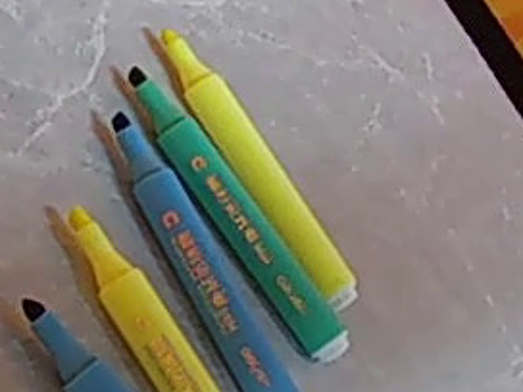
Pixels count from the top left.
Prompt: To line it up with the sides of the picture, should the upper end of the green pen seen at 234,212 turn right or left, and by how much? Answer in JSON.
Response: {"turn": "right", "degrees": 36}

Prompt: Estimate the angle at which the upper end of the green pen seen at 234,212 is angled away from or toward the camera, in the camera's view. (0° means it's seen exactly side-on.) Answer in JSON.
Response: {"direction": "away", "degrees": 5}

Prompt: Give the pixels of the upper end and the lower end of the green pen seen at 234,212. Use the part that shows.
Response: 132,69 and 338,356

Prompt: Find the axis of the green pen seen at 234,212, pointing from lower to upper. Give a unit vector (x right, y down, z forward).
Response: [-0.58, -0.81, 0.08]

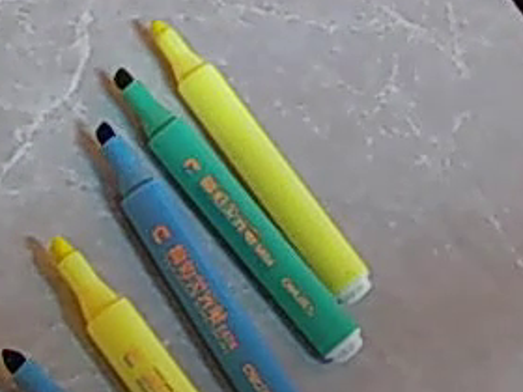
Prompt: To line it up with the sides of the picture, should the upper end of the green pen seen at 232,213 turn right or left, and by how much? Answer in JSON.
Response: {"turn": "right", "degrees": 40}

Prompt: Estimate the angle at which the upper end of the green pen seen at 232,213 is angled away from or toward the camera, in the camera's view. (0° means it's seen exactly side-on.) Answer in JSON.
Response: {"direction": "away", "degrees": 3}

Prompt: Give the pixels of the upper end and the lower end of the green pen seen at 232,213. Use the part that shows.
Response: 116,71 and 351,356

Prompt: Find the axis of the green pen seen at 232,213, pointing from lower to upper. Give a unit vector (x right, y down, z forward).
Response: [-0.64, -0.77, 0.05]

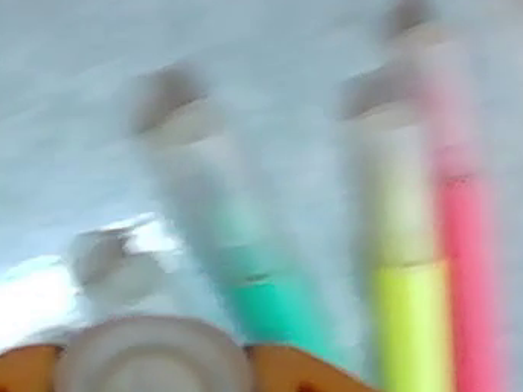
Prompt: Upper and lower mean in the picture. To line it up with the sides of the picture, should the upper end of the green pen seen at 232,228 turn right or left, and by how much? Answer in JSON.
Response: {"turn": "right", "degrees": 29}

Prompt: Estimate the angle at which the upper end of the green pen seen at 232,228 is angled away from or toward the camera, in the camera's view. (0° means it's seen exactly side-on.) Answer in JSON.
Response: {"direction": "toward", "degrees": 24}

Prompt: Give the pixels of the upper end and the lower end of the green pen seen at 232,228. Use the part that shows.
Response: 150,78 and 314,374

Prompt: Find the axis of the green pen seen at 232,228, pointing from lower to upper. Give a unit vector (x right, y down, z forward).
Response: [-0.44, -0.82, -0.38]

